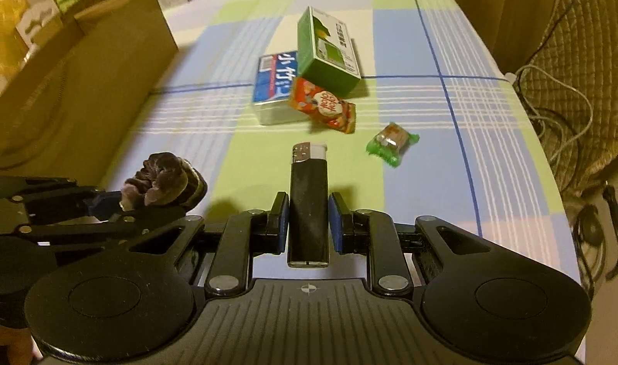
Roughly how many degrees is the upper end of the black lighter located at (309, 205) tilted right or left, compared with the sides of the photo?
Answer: left by 1 degree
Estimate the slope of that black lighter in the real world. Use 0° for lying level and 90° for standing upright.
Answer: 3 degrees
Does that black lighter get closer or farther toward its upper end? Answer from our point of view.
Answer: farther
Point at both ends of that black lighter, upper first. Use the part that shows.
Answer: (307, 142) and (311, 267)
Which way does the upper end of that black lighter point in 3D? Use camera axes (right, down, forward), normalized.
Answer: x=-0.02, y=-0.88, z=0.47
